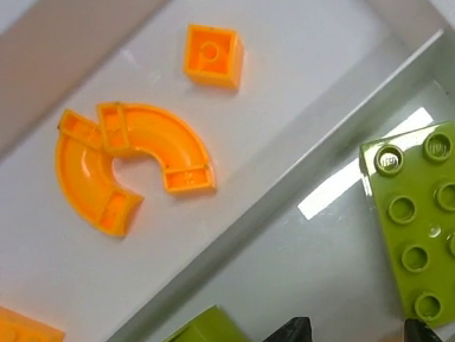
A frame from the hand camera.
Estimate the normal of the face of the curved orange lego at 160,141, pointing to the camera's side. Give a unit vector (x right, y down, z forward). (-0.07, -0.19, -0.98)
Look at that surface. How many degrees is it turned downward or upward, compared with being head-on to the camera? upward by 14 degrees
